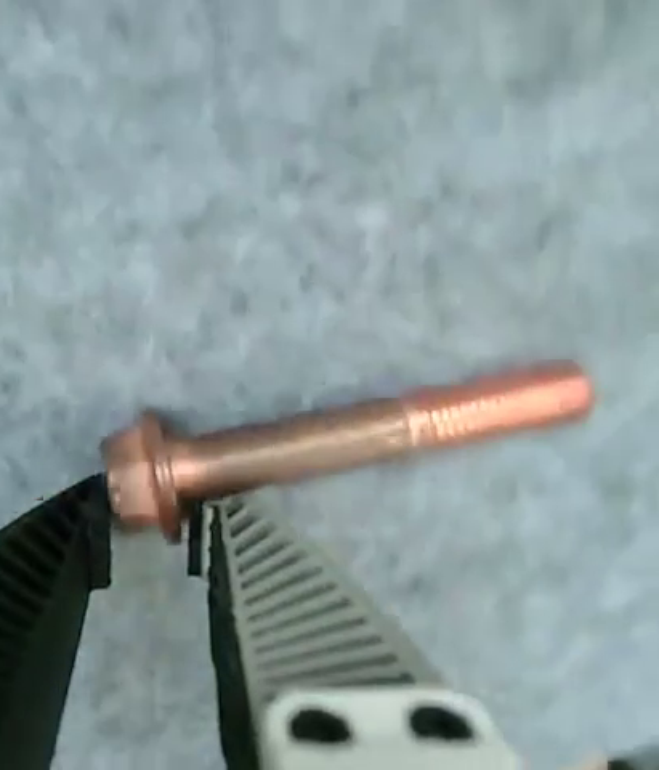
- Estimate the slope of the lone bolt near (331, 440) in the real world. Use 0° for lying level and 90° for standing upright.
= 2 degrees
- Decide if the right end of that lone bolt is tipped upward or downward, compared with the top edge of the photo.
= Upward
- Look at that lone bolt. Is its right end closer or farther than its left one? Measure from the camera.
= Farther
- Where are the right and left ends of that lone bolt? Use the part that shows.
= (592, 385) and (107, 487)
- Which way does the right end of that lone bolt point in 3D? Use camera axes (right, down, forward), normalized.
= (0.95, -0.21, 0.23)
